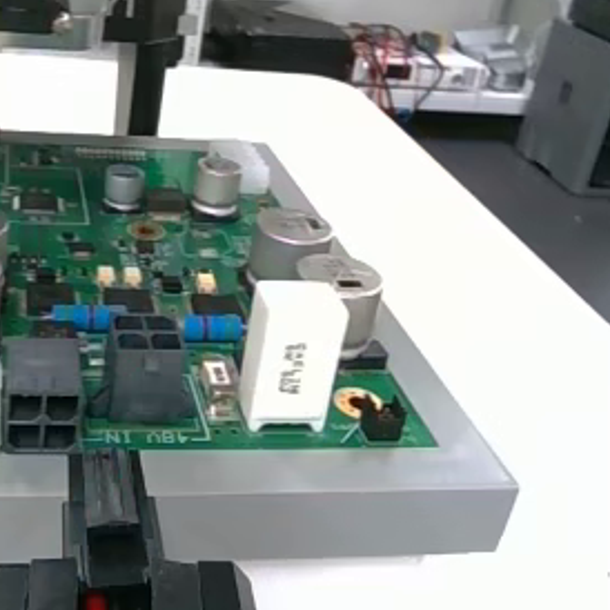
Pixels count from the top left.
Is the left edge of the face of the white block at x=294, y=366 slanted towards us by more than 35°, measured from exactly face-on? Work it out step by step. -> Normal (right, down, forward): [0.29, 0.43, -0.85]
Result: No.
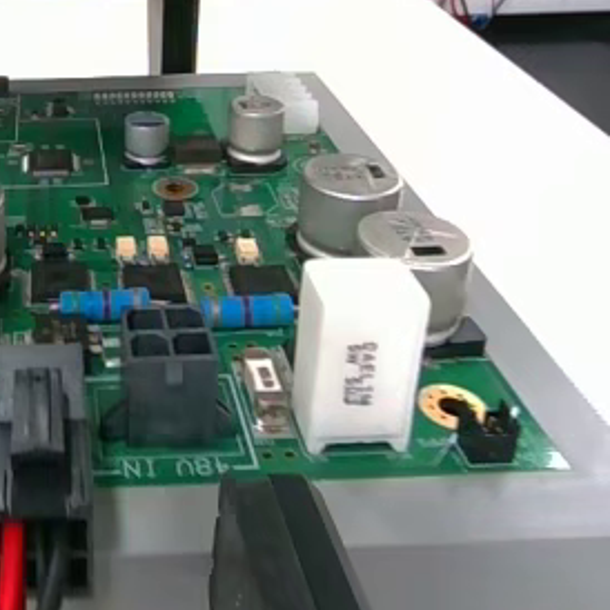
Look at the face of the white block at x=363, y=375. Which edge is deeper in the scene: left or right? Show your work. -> Normal (right, down, forward): [0.23, 0.48, -0.85]
Result: Right.
